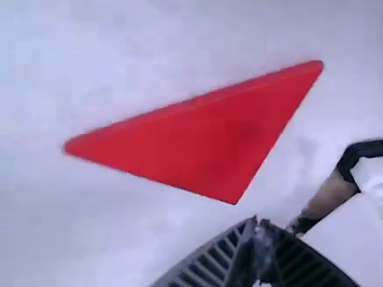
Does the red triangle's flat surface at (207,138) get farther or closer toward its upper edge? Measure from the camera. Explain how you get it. Normal (right, down, forward): [0.08, 0.59, -0.80]
Result: Closer.
